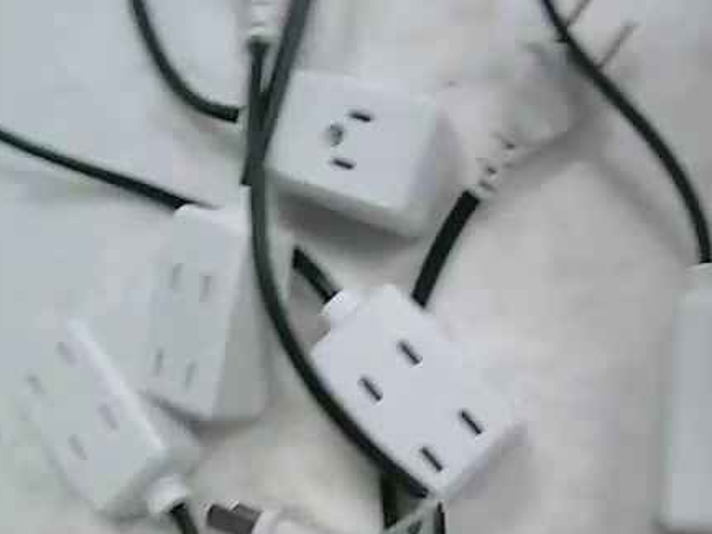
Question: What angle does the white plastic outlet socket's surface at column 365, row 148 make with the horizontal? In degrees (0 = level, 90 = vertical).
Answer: 1 degree

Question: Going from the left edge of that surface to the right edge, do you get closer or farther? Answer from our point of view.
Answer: Closer

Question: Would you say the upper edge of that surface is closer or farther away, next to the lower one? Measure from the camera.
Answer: Farther away

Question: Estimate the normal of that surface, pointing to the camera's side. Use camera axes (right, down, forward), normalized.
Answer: [-0.36, -0.14, -0.92]

